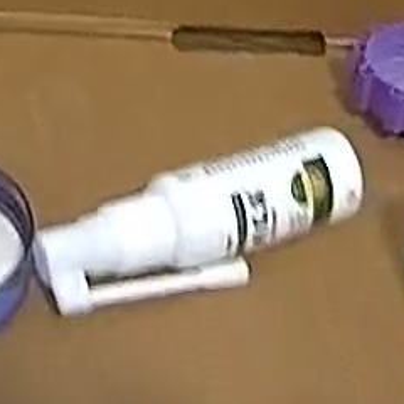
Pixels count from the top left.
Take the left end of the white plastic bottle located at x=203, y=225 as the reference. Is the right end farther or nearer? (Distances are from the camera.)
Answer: Farther
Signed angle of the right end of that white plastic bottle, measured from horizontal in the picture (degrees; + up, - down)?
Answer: 23
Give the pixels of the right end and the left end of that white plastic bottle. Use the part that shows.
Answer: x=358, y=156 and x=45, y=288
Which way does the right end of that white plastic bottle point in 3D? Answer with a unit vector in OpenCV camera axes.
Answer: x=0.89, y=-0.37, z=0.26
